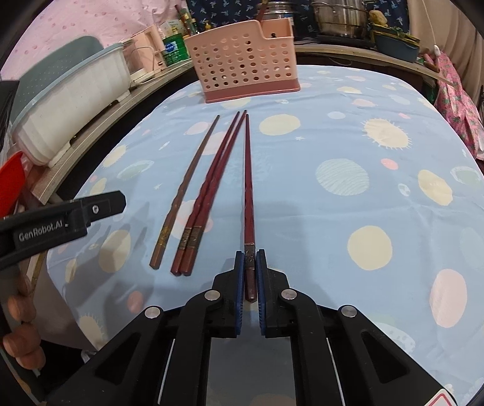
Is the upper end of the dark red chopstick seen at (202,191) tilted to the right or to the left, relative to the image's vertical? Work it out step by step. Ends: upper (239,111); lower (173,274)
Result: Right.
